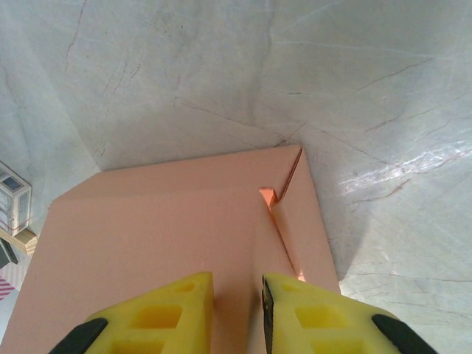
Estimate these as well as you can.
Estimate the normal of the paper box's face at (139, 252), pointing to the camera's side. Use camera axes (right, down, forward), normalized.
[-0.48, -0.41, -0.78]
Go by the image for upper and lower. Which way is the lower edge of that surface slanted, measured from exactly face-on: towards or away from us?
towards
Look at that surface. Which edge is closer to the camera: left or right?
the right edge
